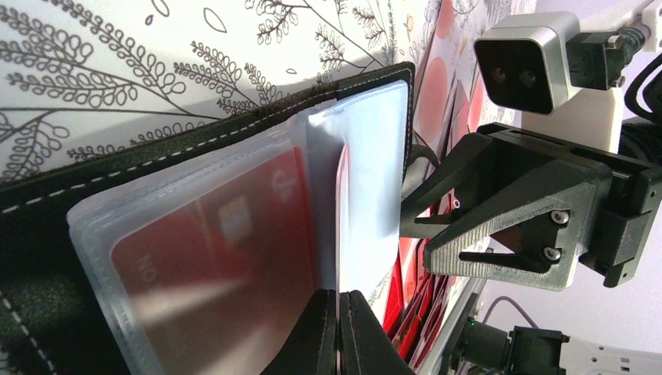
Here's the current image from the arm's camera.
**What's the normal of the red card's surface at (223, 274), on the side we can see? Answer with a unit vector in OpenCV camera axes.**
(0.83, 0.21, -0.51)

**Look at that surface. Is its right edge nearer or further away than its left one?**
Further away.

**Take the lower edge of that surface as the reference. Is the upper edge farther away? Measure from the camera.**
No.

